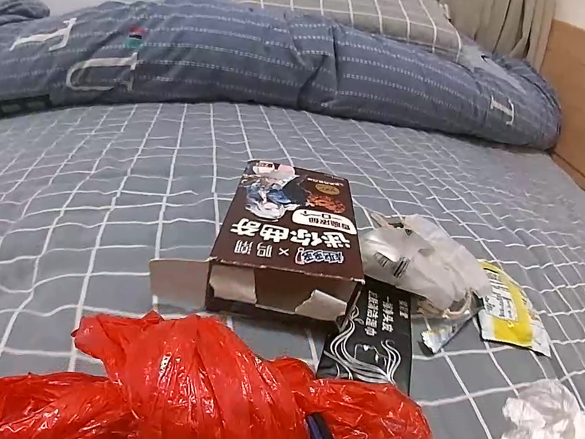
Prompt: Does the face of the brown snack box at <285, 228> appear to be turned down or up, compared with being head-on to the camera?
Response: Up

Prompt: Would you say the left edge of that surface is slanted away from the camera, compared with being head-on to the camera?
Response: No

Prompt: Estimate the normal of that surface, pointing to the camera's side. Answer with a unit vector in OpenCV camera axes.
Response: [0.12, -0.85, -0.52]

